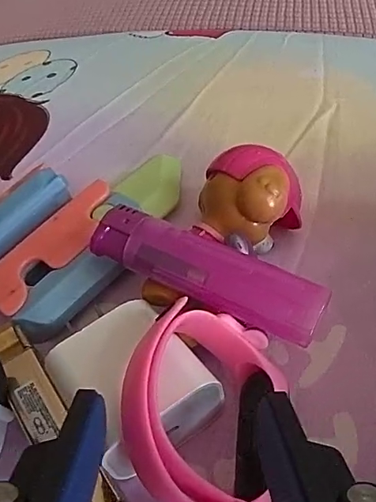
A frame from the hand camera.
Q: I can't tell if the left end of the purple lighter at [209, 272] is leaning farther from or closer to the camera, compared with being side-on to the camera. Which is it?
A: Farther
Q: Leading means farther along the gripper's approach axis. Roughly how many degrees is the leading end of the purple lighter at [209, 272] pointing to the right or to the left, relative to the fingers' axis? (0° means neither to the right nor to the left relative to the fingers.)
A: Left by 59°
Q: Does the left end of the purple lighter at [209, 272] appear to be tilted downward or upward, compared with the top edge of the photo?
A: Up
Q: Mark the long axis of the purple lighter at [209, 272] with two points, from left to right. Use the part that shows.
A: [98, 220] and [318, 324]
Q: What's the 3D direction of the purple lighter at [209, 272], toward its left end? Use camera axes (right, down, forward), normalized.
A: [-0.83, -0.38, 0.40]
